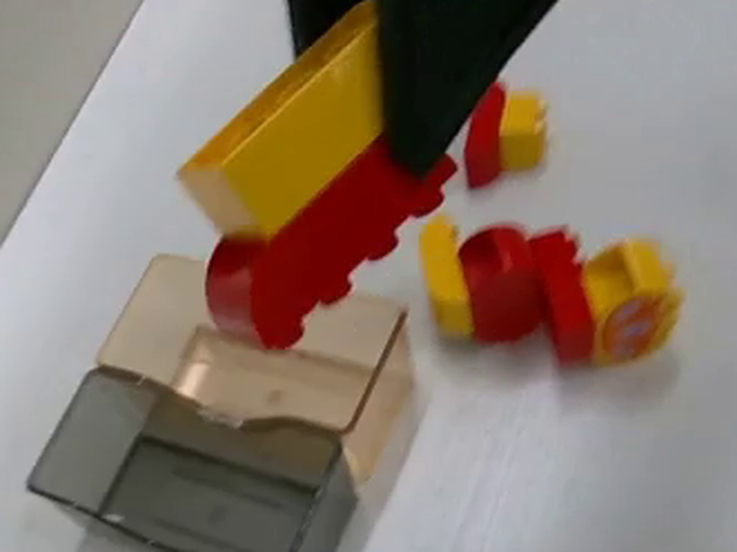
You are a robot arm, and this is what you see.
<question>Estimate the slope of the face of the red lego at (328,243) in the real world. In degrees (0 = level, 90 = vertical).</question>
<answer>65°.</answer>
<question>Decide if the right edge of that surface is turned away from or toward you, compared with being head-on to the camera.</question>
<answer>Away.</answer>
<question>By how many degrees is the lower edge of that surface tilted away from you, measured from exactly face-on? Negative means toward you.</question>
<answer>13</answer>
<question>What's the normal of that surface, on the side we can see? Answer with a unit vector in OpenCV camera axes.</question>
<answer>[0.49, 0.23, -0.84]</answer>
